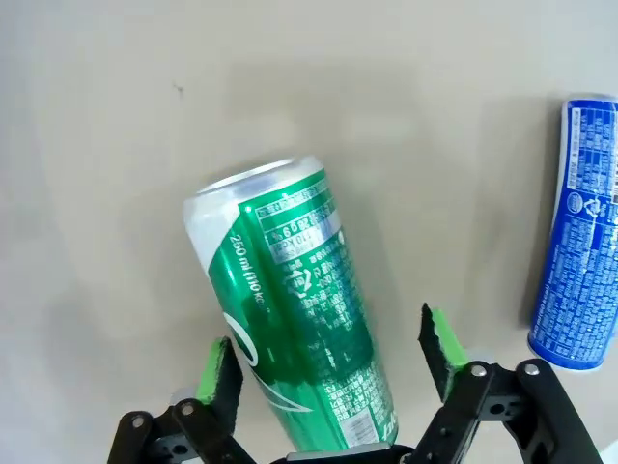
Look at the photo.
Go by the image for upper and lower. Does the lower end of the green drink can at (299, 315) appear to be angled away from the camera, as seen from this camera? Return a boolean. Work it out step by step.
Ends: lower (358, 458); upper (244, 170)
Axis, upper to lower (right, down, forward): x=0.32, y=0.92, z=0.21
Result: True
